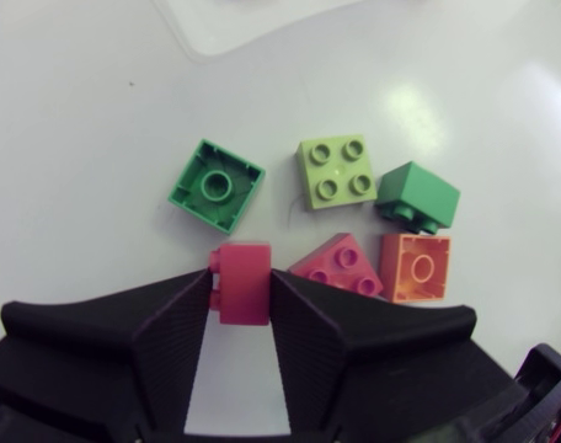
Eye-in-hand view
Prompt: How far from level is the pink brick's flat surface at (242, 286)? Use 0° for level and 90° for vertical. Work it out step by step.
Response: Normal (right, down, forward): [0.14, -0.05, -0.99]
Up: [0.07, -0.04, -1.00]
Result: 4°

